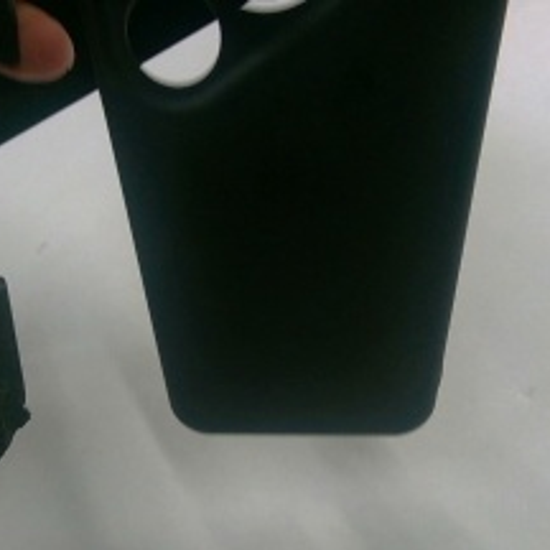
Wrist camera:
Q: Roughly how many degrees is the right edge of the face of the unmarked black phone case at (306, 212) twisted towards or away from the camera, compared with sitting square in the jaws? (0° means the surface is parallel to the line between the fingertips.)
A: 5° towards
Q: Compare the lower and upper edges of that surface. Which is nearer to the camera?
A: upper
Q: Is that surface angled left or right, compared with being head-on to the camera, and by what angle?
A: 0°
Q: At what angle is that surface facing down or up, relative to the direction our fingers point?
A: 13° down
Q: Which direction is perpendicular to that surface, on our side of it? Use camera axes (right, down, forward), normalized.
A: (-0.05, 0.47, -0.88)
